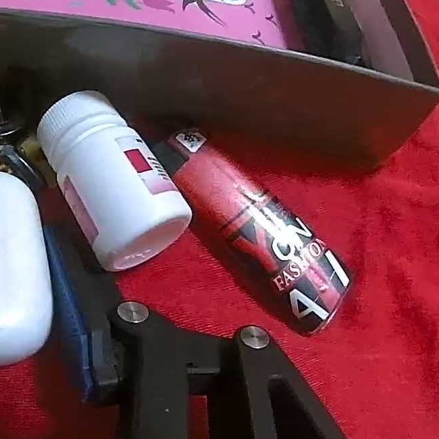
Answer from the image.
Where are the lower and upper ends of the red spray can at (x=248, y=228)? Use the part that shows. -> (x=326, y=325) and (x=161, y=135)
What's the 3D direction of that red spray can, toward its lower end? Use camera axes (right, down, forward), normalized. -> (0.69, 0.72, -0.01)
